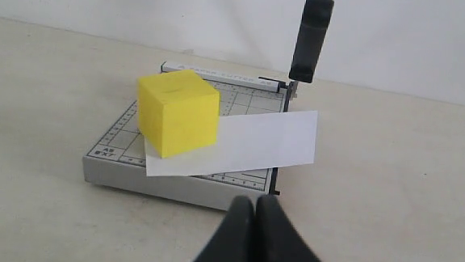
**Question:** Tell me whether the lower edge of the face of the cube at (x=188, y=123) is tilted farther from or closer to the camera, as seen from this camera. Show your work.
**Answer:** Normal (right, down, forward): [0.54, 0.51, -0.67]
Result: Farther.

